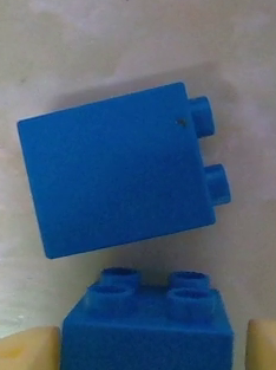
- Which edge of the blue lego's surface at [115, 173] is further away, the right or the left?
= left
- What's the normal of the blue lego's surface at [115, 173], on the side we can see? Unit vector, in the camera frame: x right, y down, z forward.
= (-0.09, 0.03, -1.00)
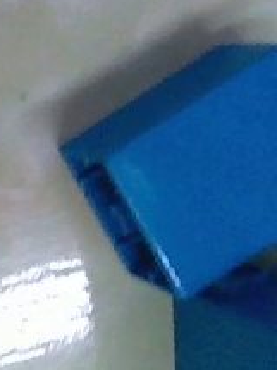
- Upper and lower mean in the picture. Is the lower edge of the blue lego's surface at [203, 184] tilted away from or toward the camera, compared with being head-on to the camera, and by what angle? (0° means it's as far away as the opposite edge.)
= 12 degrees away
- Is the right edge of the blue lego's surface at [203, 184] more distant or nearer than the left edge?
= more distant
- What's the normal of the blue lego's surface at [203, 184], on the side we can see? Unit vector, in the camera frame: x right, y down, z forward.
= (0.55, 0.17, -0.82)
